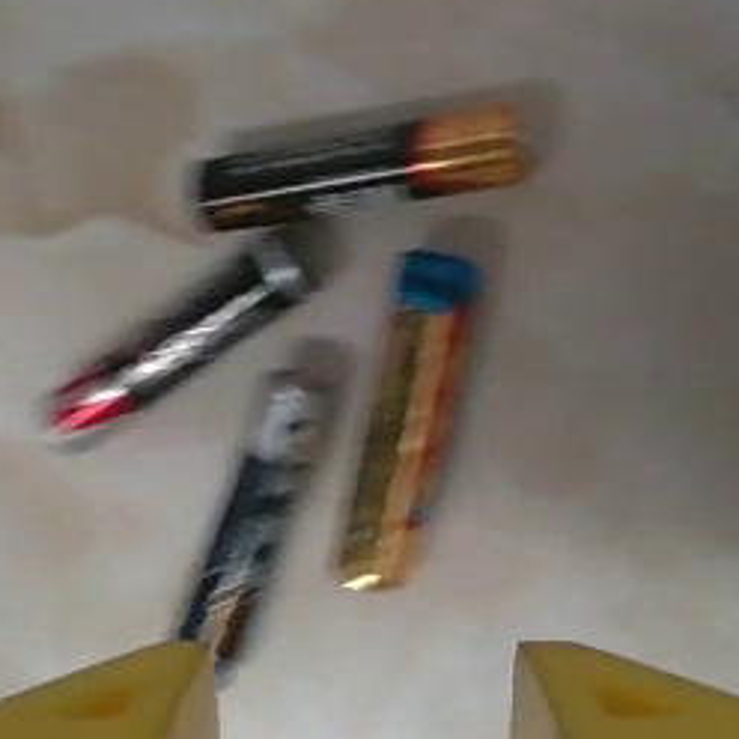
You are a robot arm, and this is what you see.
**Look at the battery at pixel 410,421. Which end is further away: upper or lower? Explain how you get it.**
Ends: upper 448,254; lower 370,593
Axis, lower to upper (right, down, forward): x=0.22, y=-0.96, z=-0.19
Result: the lower end

